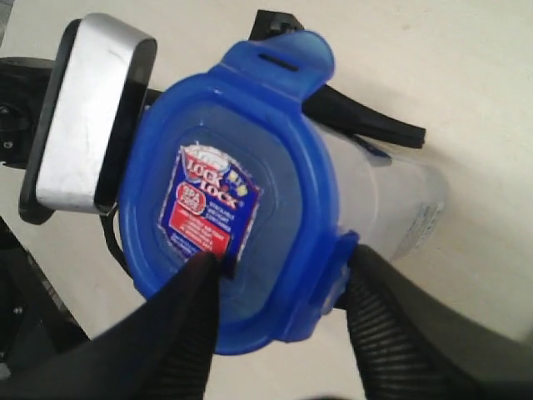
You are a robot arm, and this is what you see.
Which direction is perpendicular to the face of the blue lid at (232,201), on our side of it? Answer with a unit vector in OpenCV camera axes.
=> [-0.57, 0.09, -0.82]
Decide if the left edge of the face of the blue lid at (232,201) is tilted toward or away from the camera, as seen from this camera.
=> away
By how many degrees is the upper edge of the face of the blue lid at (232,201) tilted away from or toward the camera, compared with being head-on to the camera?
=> toward by 7°
